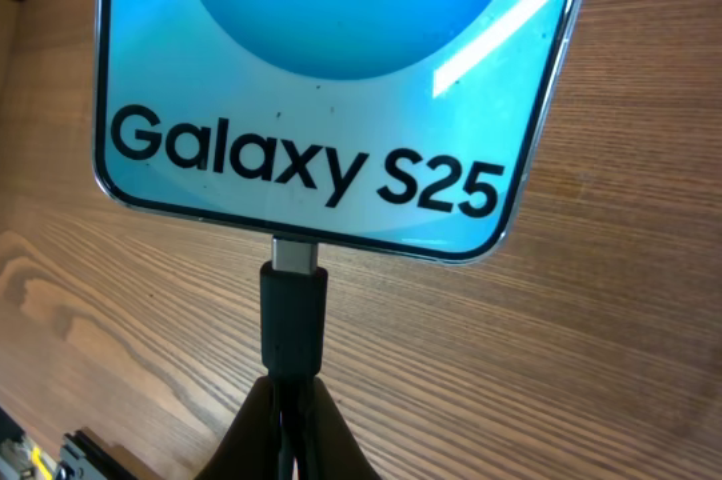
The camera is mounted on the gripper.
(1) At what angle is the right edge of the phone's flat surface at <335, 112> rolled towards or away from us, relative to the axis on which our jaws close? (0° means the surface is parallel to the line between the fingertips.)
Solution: Towards us by 6 degrees
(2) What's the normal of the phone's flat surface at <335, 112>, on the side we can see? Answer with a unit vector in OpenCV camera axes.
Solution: x=0.04, y=0.21, z=-0.98
